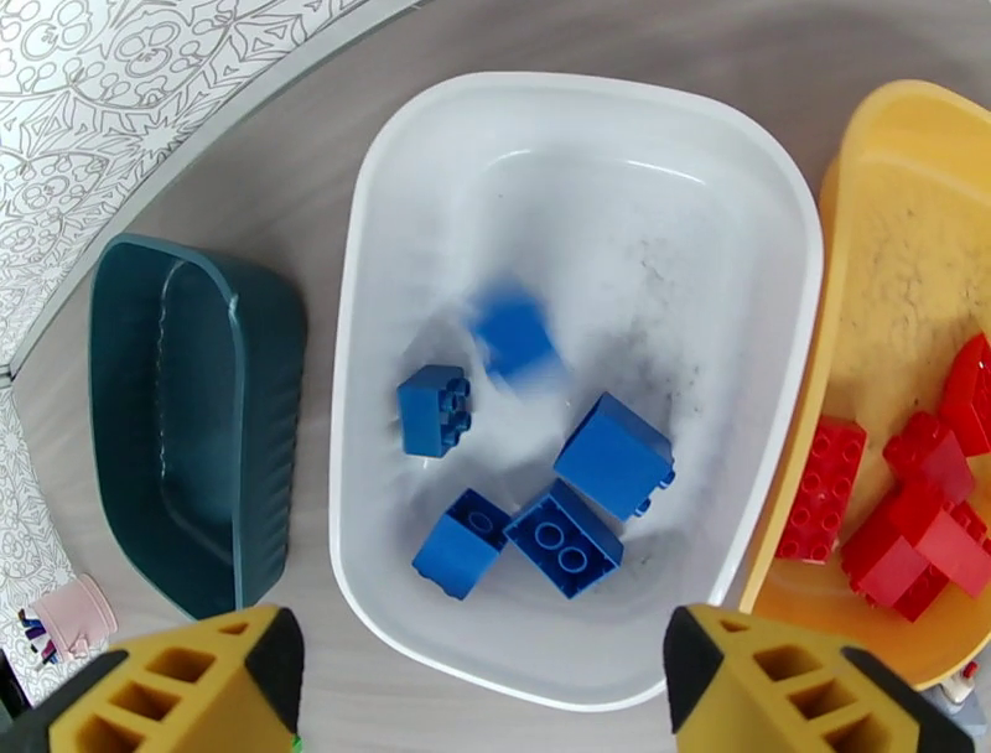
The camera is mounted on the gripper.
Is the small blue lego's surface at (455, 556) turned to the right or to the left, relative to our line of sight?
to the left
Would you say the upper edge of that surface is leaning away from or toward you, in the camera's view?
toward me
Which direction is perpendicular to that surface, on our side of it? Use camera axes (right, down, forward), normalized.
x=-0.30, y=0.19, z=-0.93
